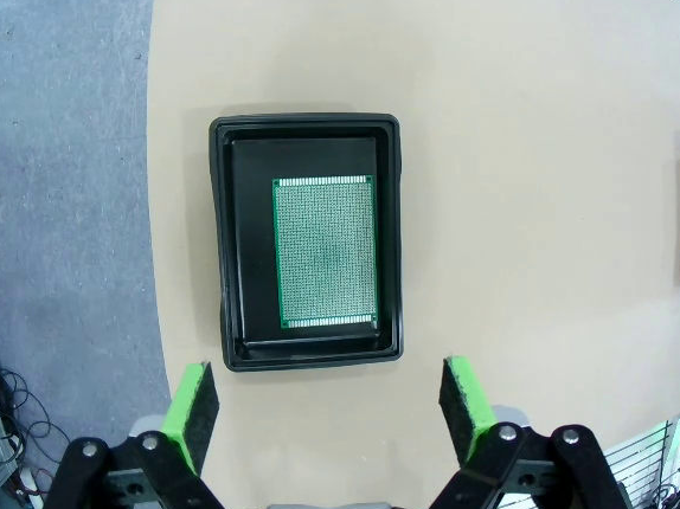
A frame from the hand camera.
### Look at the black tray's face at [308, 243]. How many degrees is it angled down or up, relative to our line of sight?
down by 6°

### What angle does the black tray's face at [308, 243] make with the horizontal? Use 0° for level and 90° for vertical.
1°

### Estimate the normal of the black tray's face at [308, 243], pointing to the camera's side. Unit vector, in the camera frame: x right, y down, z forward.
[0.14, 0.13, -0.98]

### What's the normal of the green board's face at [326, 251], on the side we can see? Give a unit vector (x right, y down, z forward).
[0.14, 0.13, -0.98]

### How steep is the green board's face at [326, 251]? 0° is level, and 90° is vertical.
1°

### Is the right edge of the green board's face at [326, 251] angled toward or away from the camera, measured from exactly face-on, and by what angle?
away from the camera by 7°

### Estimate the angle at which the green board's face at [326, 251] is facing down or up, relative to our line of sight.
down by 7°

